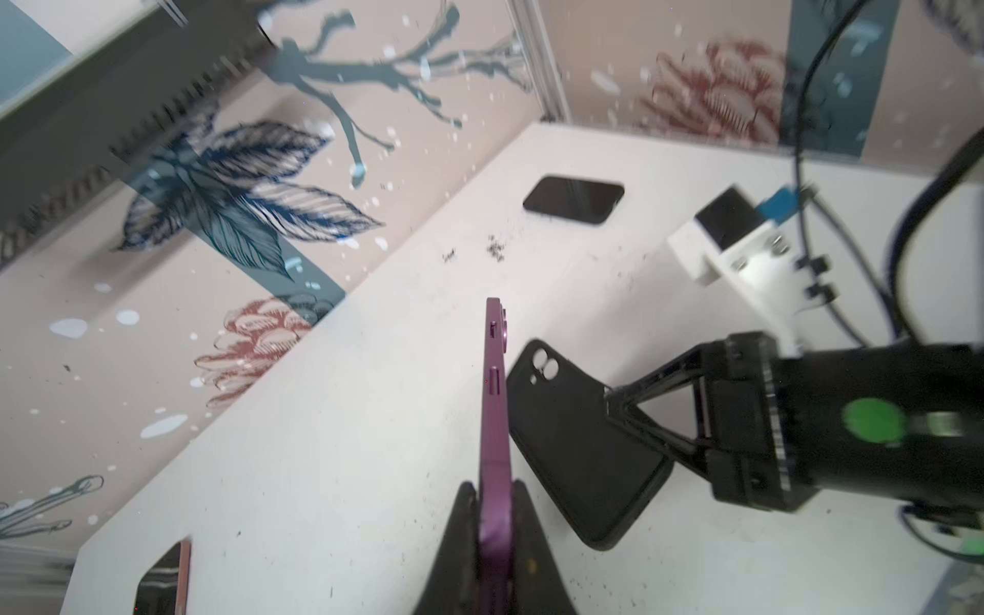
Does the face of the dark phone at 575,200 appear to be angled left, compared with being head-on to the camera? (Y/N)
Y
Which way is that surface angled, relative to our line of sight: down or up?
Up.
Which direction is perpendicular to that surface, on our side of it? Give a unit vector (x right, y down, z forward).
[-0.44, -0.54, -0.72]
